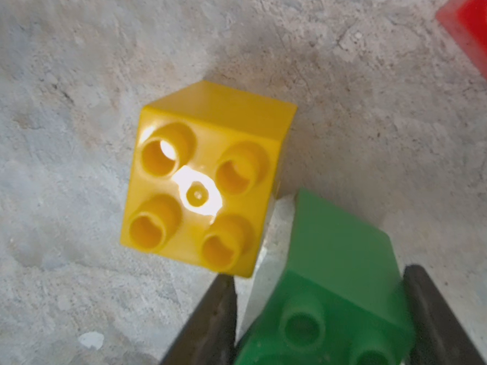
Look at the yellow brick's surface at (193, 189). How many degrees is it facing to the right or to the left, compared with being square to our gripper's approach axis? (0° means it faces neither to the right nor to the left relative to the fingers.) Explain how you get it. Normal (right, down, forward): (-0.23, 0.37, -0.90)
Fingers: (0.17, -0.67, 0.72)
Result: To the left by 2 degrees.
